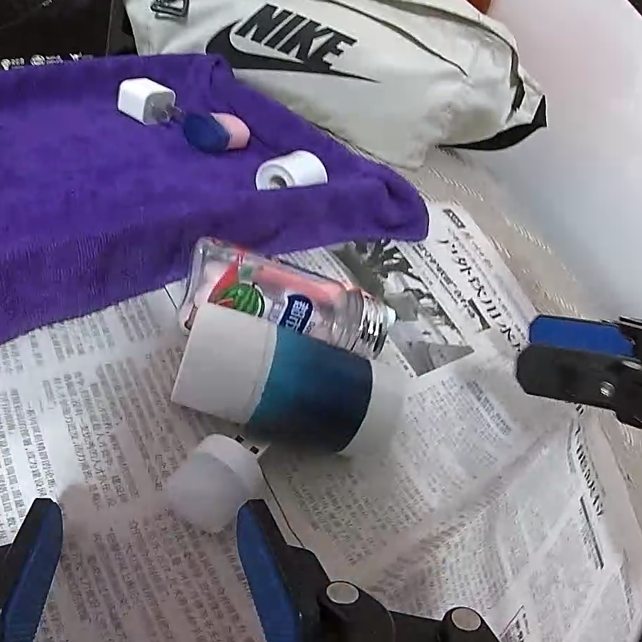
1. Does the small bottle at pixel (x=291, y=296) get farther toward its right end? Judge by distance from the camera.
yes
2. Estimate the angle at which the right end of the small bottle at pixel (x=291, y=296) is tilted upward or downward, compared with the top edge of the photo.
down by 21 degrees
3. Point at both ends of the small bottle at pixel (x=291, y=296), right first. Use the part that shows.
(x=389, y=337) and (x=190, y=260)
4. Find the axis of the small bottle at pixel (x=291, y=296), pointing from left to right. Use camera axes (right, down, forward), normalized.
[0.82, 0.31, 0.48]
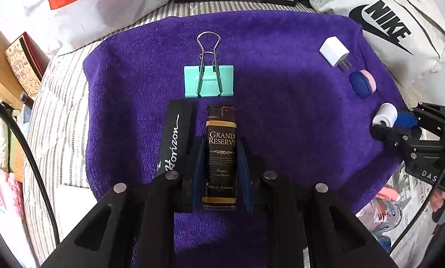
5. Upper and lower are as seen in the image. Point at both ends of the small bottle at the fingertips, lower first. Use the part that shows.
(x=220, y=210) and (x=222, y=105)
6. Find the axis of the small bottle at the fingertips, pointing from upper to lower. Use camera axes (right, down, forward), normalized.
[-0.01, 0.97, -0.24]
